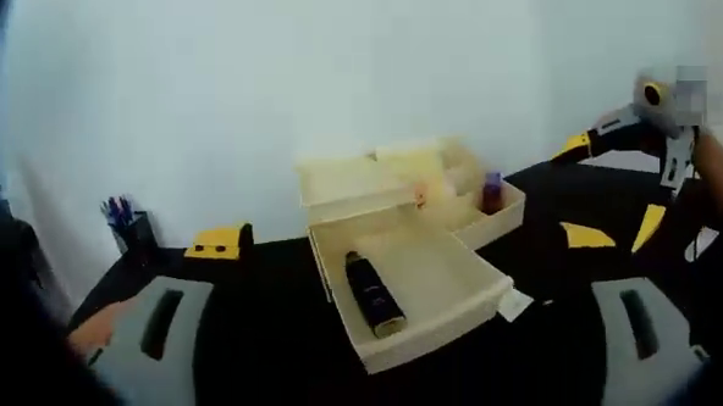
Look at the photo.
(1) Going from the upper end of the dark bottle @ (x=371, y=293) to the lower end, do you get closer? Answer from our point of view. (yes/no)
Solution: Yes.
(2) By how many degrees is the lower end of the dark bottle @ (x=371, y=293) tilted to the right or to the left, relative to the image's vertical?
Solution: To the right by 29°.
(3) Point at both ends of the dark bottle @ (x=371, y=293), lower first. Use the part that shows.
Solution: (x=394, y=332) and (x=349, y=251)
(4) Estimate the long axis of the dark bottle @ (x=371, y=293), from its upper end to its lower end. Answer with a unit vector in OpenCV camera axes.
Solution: (0.30, 0.42, -0.86)
